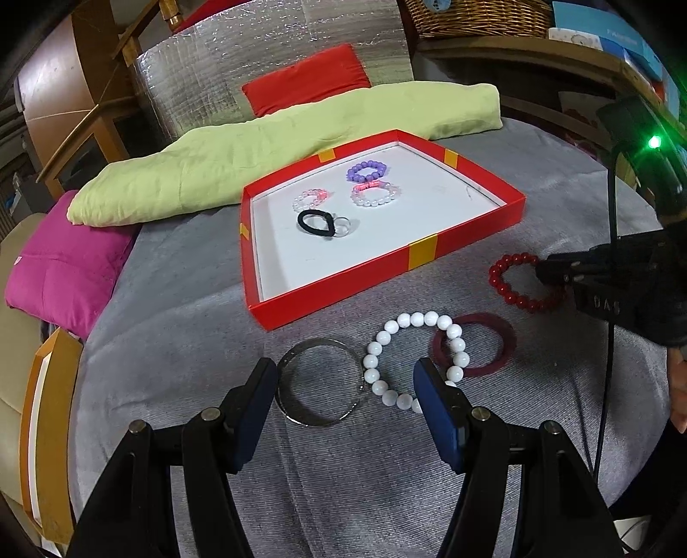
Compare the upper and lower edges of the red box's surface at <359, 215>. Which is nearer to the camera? lower
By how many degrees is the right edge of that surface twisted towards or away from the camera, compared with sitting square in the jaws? 15° towards
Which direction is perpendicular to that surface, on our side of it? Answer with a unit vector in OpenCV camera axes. [-0.24, -0.66, -0.71]
